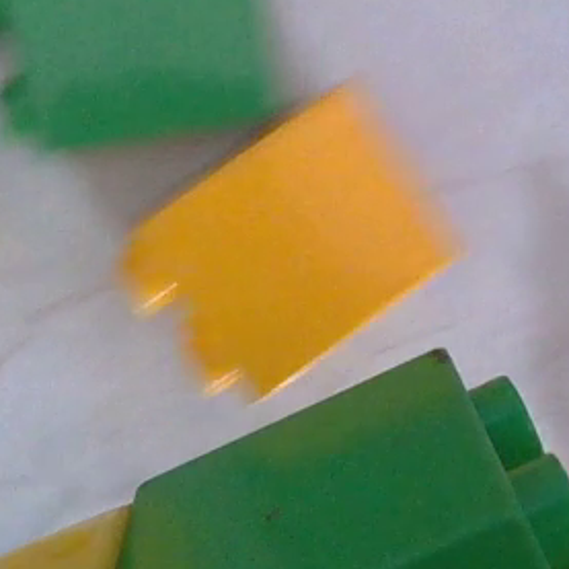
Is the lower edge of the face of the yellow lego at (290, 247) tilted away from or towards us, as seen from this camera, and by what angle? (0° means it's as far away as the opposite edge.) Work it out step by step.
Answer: Normal (right, down, forward): [0.13, 0.16, -0.98]
Result: Away from us by 6°
